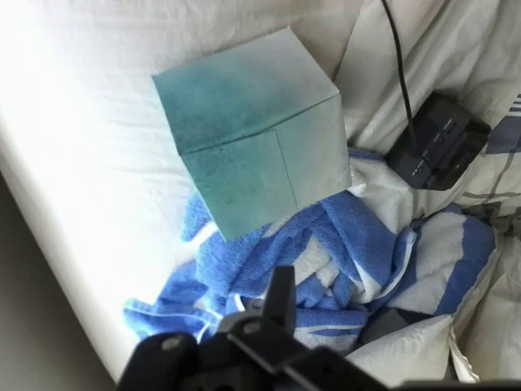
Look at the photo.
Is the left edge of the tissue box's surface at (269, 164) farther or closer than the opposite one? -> Closer
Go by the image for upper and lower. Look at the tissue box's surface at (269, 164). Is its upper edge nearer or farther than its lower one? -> Nearer
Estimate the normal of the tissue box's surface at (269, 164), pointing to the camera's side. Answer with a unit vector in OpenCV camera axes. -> (0.34, 0.64, -0.69)
